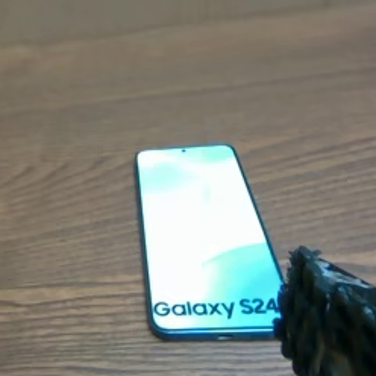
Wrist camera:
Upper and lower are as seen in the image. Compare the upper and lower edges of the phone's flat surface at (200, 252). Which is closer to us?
lower
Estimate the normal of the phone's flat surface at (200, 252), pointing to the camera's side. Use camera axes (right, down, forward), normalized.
(0.00, -0.75, -0.66)
